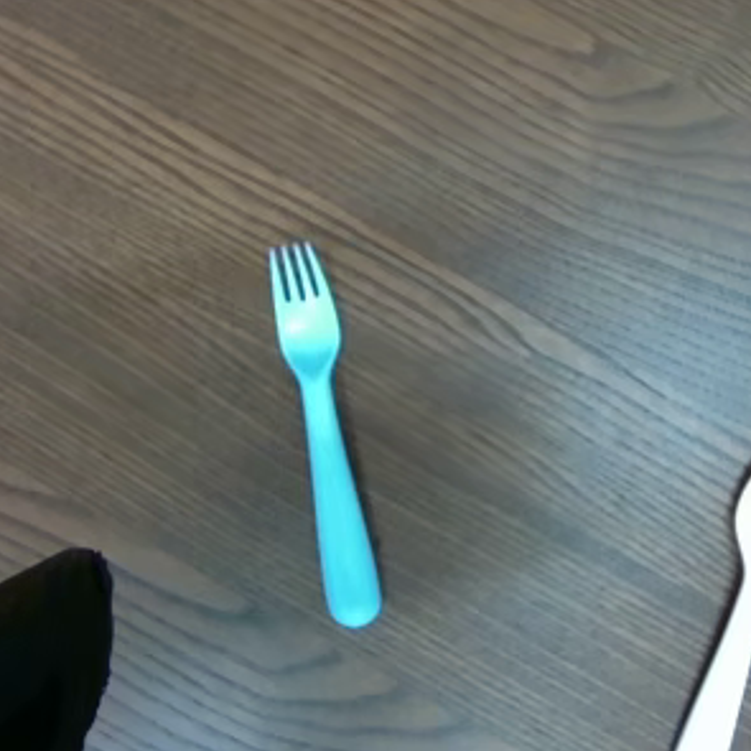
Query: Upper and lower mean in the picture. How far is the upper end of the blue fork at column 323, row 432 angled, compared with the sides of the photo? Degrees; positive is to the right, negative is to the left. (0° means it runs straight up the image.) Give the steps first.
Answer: Ends: upper column 291, row 246; lower column 358, row 628
Result: -10
